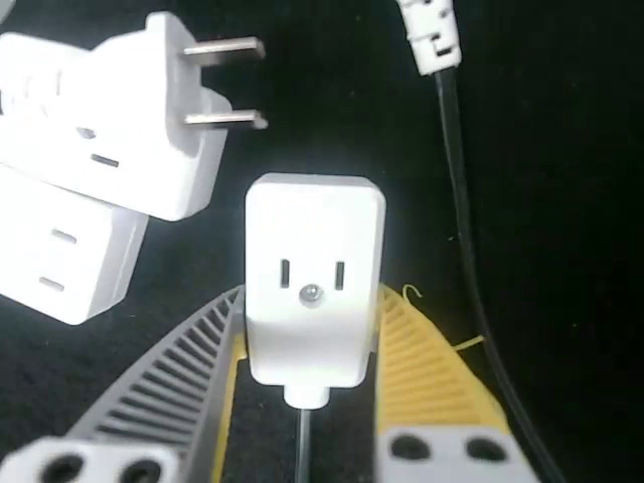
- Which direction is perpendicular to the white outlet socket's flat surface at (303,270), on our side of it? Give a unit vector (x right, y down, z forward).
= x=-0.02, y=0.28, z=-0.96
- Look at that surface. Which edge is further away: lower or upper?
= the lower edge
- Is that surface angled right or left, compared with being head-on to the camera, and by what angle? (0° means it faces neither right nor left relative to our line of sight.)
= 4° left
